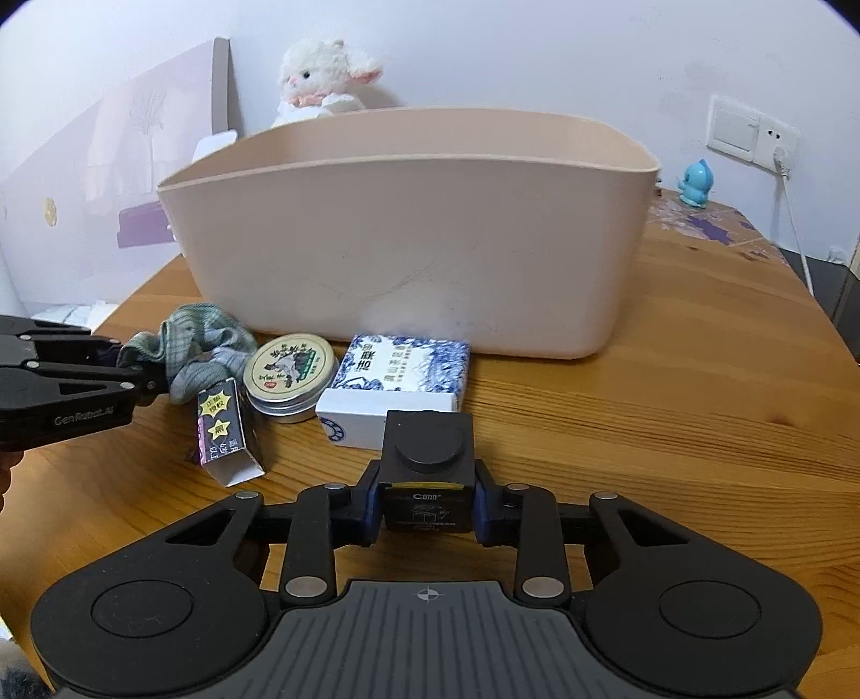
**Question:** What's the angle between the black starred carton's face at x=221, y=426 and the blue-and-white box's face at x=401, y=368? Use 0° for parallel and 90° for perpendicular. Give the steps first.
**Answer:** Normal (right, down, forward): (-0.03, -0.75, -0.66)
Other normal: (-0.04, -0.76, -0.65)
Result: 1 deg

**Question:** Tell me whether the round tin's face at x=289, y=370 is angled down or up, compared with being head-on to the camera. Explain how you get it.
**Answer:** Normal (right, down, forward): (-0.03, -0.74, -0.67)
Result: up

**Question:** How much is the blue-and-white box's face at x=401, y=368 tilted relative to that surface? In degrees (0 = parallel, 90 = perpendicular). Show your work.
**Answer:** Normal (right, down, forward): (-0.04, -0.76, -0.65)
Other normal: (-0.03, -0.74, -0.67)
Result: 2 deg

